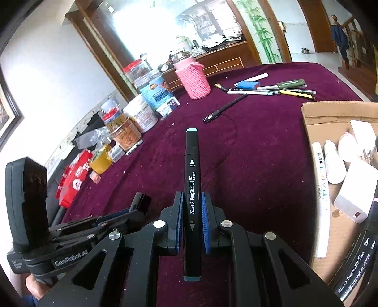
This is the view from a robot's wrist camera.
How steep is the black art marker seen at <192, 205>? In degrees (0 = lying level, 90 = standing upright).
12°.

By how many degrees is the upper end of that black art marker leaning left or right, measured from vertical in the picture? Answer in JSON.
{"direction": "left", "degrees": 1}

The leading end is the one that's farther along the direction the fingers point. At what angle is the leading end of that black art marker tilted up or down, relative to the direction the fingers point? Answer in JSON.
{"direction": "up", "degrees": 42}

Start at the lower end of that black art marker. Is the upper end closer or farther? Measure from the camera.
Farther.

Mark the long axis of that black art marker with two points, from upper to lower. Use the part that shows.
<191, 127> and <194, 281>

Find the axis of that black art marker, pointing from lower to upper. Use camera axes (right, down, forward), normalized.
x=-0.01, y=-0.81, z=0.58

